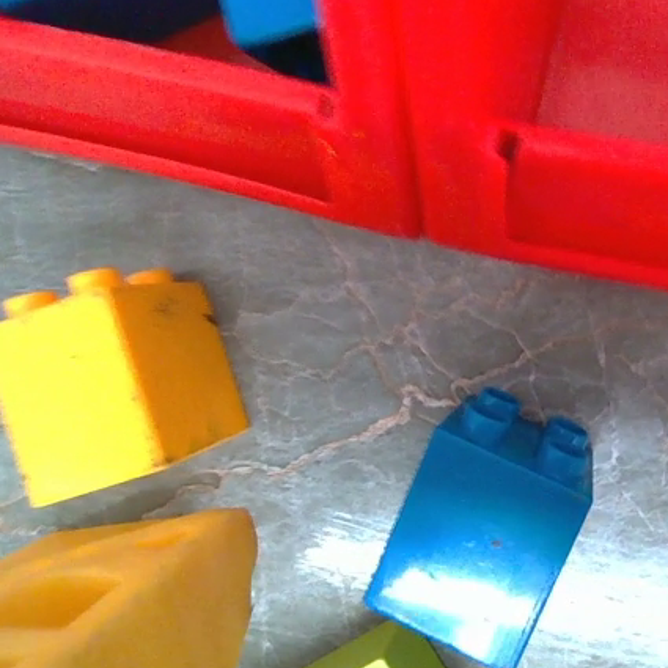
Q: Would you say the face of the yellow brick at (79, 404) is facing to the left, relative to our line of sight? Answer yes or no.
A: yes
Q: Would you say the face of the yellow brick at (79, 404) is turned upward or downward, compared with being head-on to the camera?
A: downward
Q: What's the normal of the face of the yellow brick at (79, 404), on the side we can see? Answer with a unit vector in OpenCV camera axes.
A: (-0.41, 0.09, -0.91)
